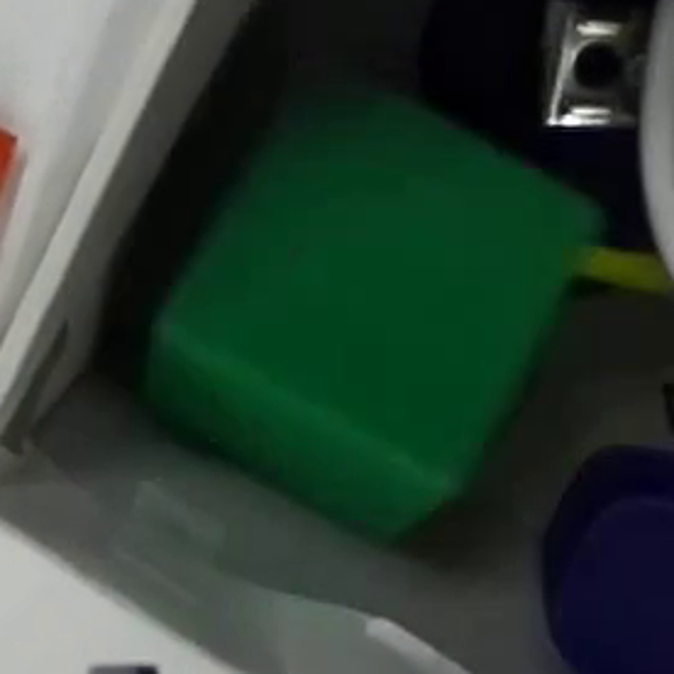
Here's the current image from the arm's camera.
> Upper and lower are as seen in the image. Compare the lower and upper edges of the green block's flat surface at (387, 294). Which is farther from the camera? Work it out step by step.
Normal (right, down, forward): (0.15, -0.31, -0.94)
Result: upper
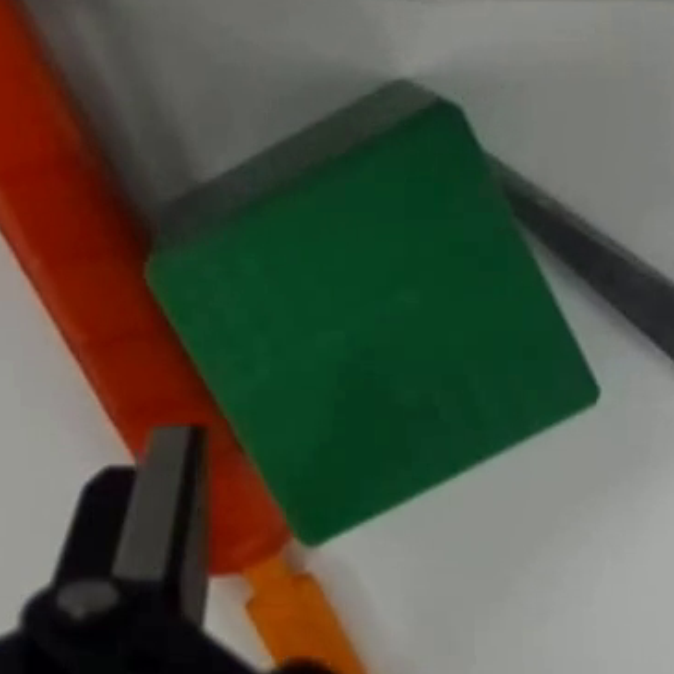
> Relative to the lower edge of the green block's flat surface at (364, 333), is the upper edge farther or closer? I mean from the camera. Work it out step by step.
Normal (right, down, forward): (0.05, 0.27, -0.96)
Result: closer
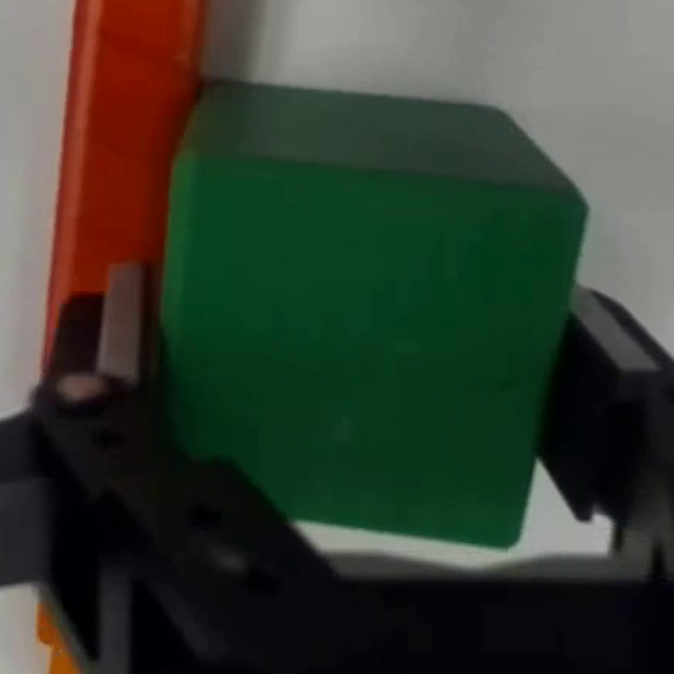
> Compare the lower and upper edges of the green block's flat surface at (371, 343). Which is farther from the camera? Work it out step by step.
Normal (right, down, forward): (0.07, 0.40, -0.92)
Result: lower
